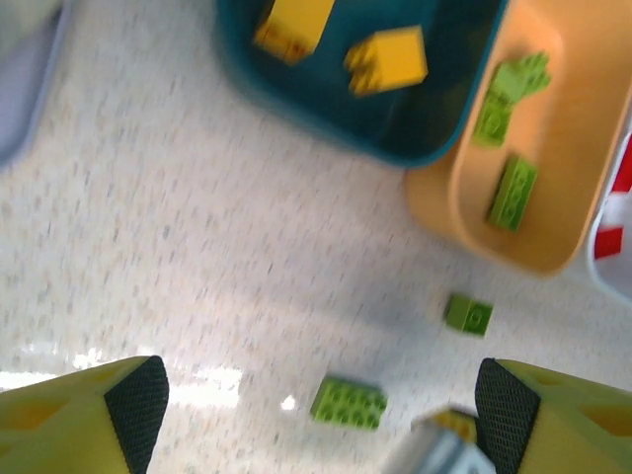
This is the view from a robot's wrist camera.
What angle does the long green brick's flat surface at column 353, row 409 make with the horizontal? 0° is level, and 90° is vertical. 4°.
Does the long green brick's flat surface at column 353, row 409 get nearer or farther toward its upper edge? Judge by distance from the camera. Nearer.
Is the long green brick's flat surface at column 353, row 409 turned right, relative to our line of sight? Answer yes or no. Yes.
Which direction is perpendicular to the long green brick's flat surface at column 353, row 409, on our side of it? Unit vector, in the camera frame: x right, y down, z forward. [0.45, 0.08, -0.89]
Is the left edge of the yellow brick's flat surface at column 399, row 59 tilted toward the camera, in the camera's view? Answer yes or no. Yes.
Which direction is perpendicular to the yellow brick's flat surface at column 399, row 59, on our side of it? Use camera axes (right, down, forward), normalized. [0.42, 0.15, -0.90]
